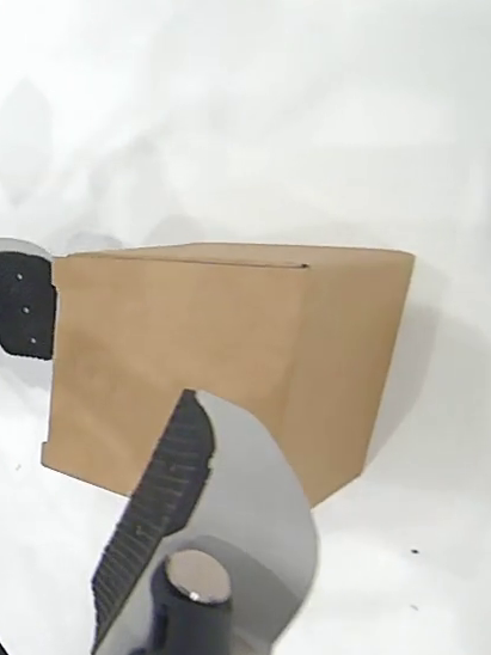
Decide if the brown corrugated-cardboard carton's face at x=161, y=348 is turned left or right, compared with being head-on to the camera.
Left

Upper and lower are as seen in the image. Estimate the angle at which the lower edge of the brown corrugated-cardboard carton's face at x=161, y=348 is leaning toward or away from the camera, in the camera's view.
8° away from the camera

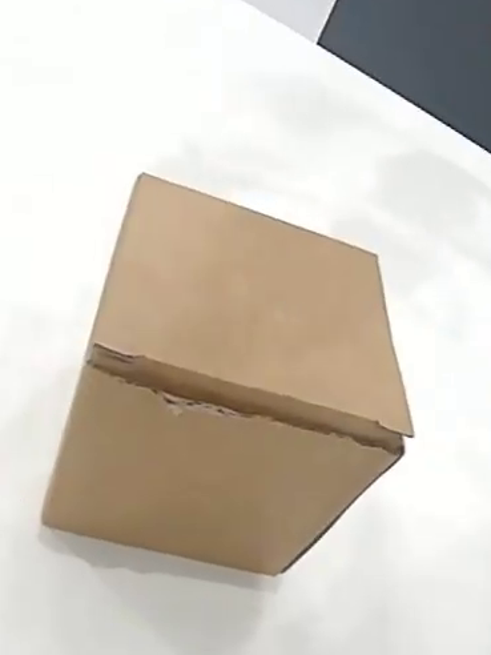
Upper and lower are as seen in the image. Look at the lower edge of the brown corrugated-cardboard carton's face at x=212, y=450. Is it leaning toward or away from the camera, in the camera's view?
Away from the camera

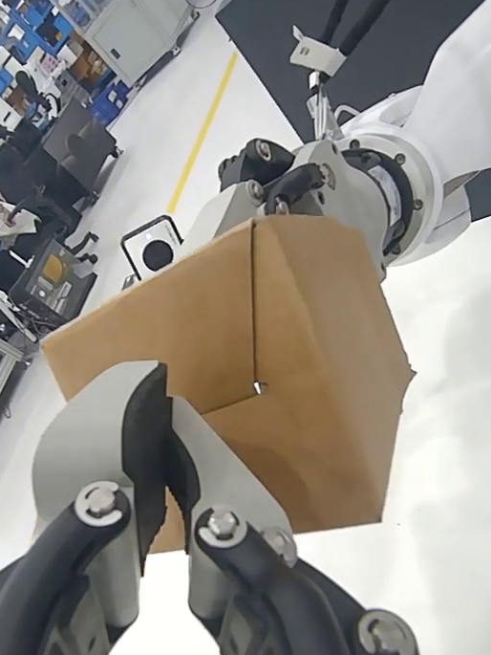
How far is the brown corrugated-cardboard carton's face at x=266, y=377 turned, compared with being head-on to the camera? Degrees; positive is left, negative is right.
9

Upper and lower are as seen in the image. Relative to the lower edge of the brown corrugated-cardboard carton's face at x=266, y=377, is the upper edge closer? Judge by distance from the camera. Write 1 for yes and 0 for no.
1

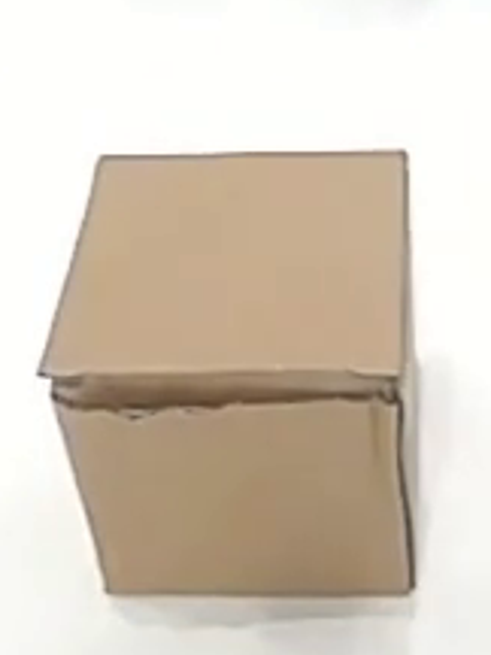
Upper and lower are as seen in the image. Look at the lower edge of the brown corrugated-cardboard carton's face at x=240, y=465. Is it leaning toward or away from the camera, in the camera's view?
Away from the camera

